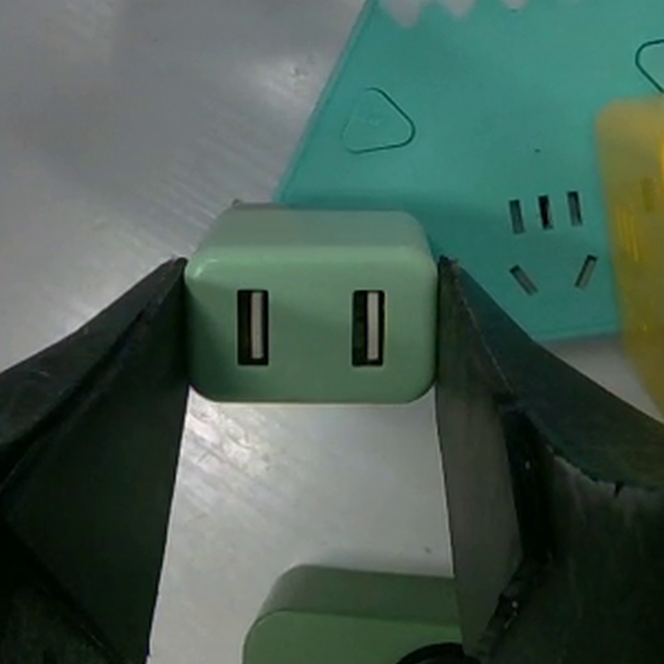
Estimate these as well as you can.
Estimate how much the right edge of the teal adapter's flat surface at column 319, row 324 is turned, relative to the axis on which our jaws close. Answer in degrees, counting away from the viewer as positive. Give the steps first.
Normal (right, down, forward): x=-0.01, y=0.31, z=-0.95
Line between the fingertips: x=1.00, y=0.00, z=-0.02
Result: 1
